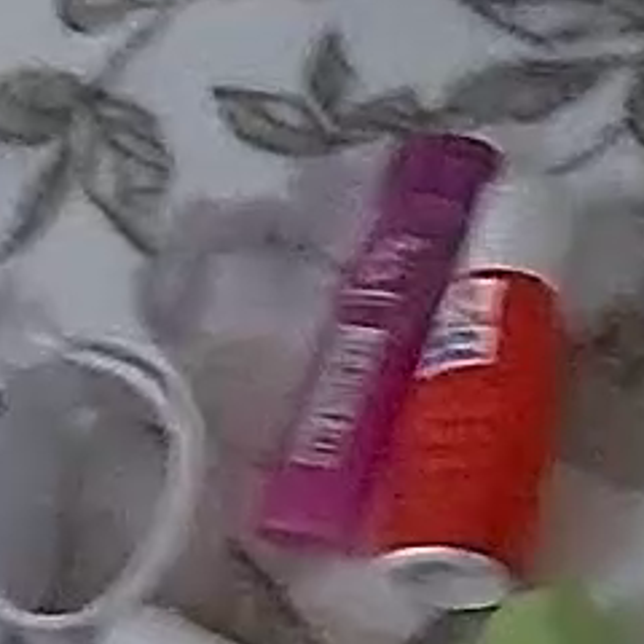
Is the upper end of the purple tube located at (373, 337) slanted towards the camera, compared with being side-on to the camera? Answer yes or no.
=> no
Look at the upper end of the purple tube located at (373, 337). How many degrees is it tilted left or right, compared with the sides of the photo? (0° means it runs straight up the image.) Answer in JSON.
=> {"direction": "right", "degrees": 20}
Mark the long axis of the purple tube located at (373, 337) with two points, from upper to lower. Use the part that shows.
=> (453, 128) and (301, 549)
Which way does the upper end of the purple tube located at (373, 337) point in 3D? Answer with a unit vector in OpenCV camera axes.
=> [0.32, -0.85, 0.42]
